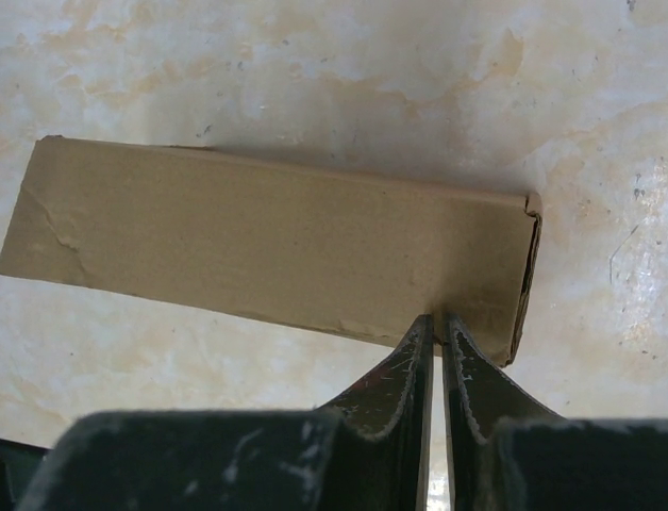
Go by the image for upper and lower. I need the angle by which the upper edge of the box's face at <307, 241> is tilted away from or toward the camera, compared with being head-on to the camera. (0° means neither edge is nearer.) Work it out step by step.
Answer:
Normal (right, down, forward): (-0.36, 0.07, -0.93)
Result: 3 degrees toward
